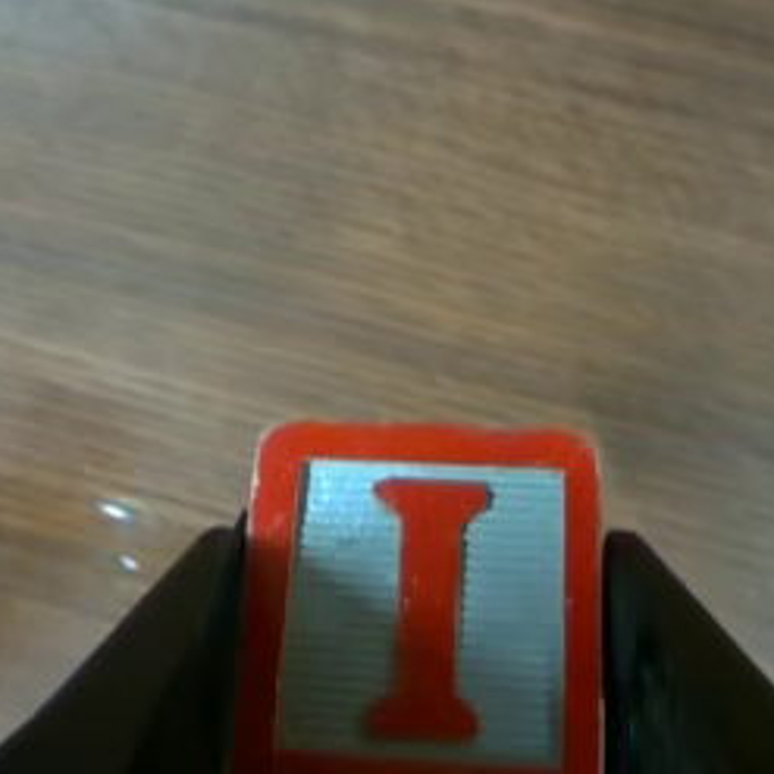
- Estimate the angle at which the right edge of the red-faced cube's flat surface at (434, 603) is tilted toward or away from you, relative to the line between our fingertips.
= Toward by 2 degrees
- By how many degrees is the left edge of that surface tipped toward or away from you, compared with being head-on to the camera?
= Away by 1 degree
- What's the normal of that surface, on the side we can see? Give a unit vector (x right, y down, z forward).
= (-0.07, -0.16, -0.98)
